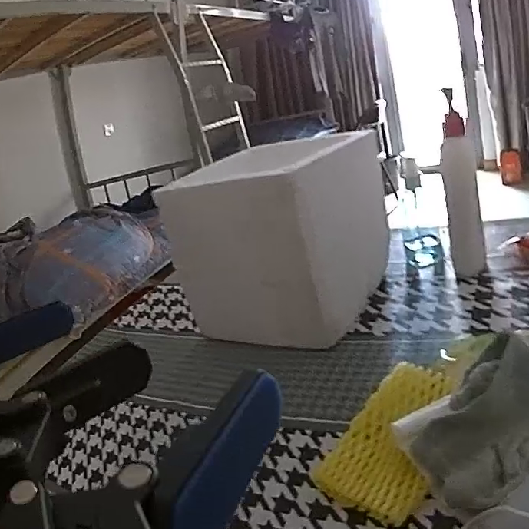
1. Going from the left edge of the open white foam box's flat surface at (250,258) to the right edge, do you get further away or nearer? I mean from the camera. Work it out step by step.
Normal (right, down, forward): x=-0.54, y=0.43, z=-0.72
Result: nearer
